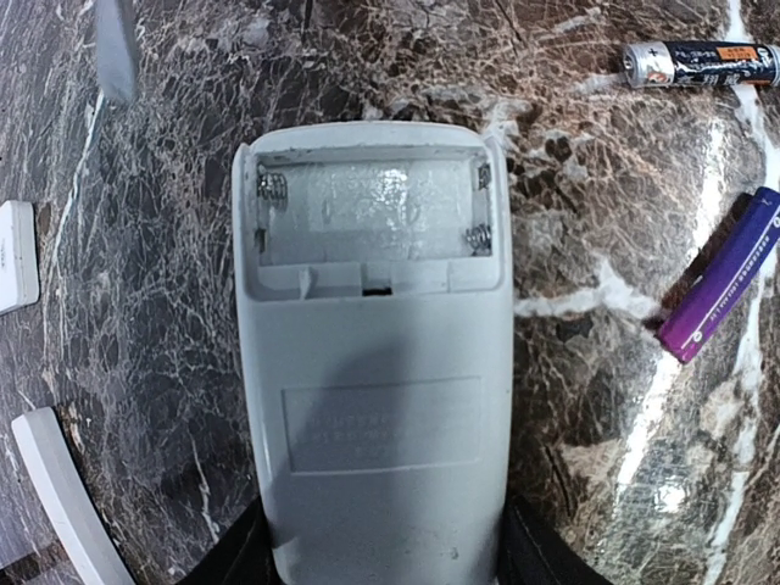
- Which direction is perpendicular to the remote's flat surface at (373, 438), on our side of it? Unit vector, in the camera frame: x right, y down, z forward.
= [0.07, 0.05, -1.00]
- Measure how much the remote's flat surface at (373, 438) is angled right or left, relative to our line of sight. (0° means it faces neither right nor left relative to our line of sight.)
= 2° right
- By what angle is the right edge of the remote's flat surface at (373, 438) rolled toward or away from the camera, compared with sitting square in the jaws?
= 4° away from the camera
